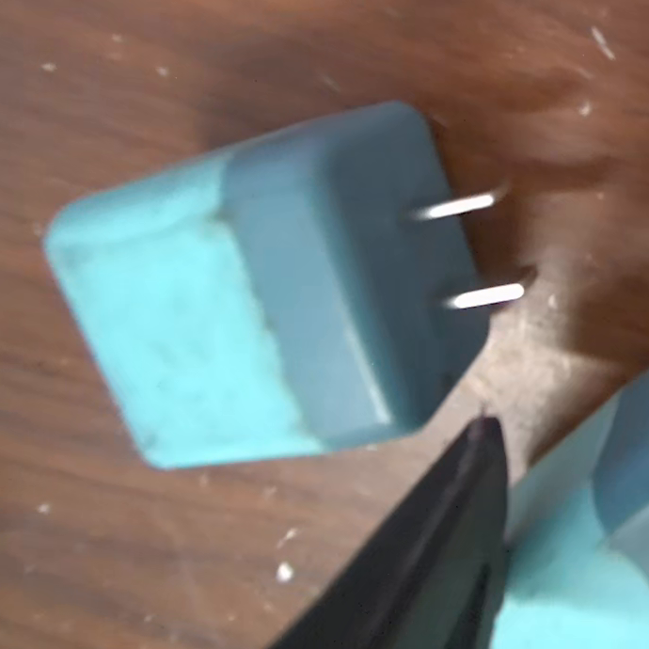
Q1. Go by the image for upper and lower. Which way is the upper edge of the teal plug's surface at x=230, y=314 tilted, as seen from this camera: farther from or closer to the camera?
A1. closer to the camera

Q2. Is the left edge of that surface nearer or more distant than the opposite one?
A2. more distant

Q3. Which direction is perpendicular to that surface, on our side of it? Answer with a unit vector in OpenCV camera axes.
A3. (-0.59, 0.47, -0.66)

